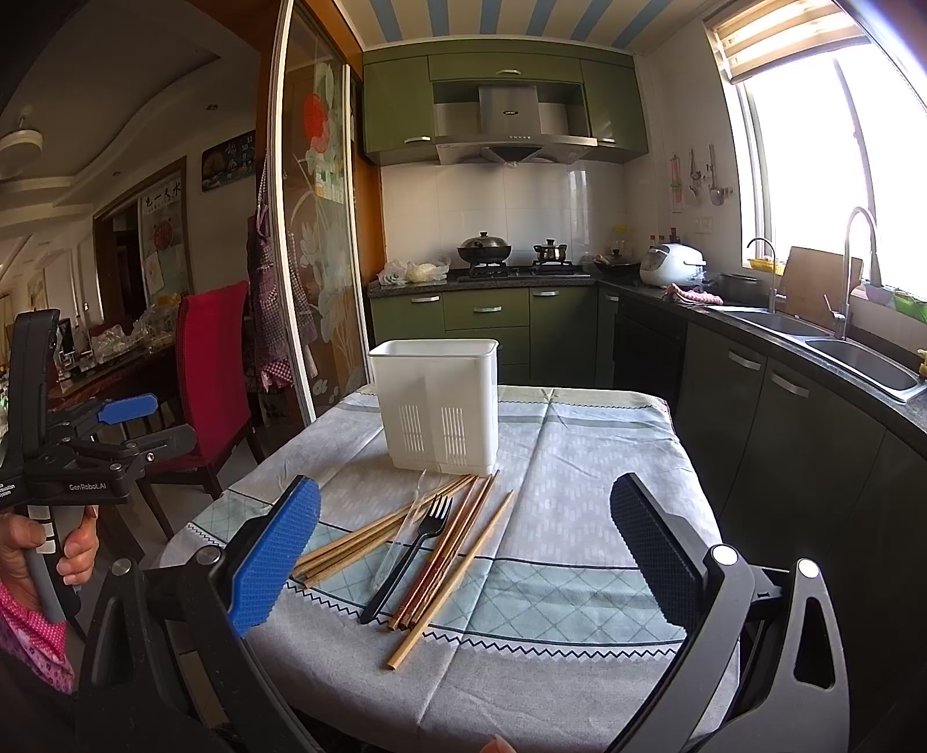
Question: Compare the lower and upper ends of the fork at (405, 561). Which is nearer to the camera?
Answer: Lower.

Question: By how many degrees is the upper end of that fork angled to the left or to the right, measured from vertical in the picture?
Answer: 35° right.

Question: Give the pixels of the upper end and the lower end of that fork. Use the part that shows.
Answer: (449, 497) and (360, 623)

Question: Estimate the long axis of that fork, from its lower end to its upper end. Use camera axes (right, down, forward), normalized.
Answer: (0.38, -0.37, 0.85)

